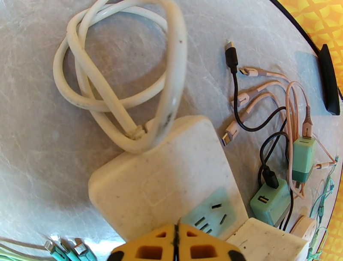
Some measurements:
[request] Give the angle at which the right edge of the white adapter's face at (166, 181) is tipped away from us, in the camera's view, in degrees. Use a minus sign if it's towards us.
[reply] 23
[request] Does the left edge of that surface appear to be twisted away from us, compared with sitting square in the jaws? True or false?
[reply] False
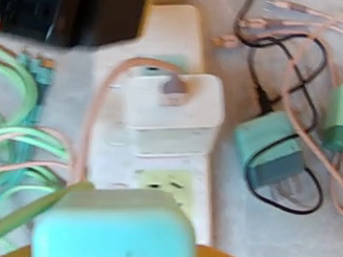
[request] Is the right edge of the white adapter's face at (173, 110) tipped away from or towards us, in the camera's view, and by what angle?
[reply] 1 degree away
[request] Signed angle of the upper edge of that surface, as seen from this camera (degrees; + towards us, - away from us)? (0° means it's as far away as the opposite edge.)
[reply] -20
